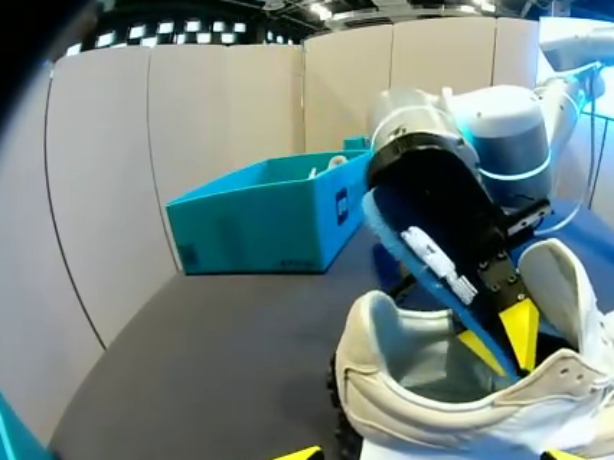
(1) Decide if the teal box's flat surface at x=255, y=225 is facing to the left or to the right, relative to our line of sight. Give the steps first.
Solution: Normal (right, down, forward): [-0.38, 0.38, -0.84]
Result: Left
